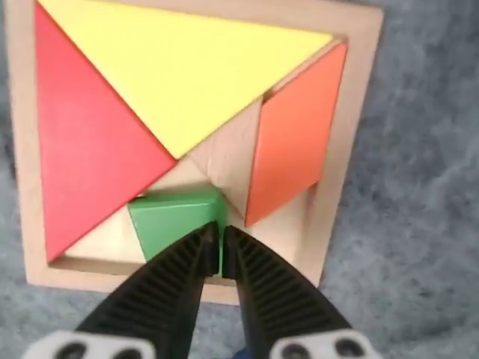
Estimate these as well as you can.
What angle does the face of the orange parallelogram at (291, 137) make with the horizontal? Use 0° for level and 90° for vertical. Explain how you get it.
Normal (right, down, forward): [0.03, 0.32, -0.95]
Up: [0.01, 0.33, -0.94]
Result: 1°

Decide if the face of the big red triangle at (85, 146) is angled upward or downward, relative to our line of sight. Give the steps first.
Normal (right, down, forward): [-0.01, 0.32, -0.95]
Result: Downward

